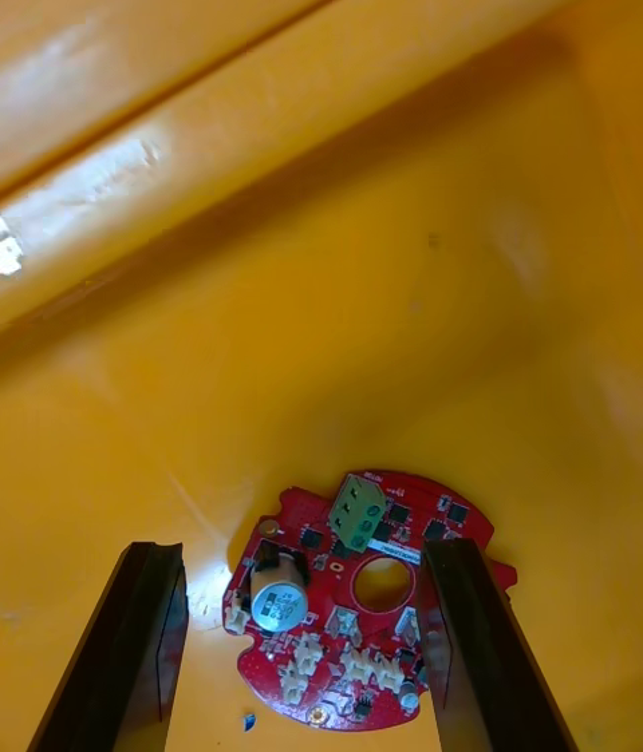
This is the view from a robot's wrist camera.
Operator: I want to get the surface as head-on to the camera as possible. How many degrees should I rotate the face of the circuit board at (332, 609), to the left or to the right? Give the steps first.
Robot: Normal (right, down, forward): (0.14, 0.22, -0.96)
Result: turn it left by 11°
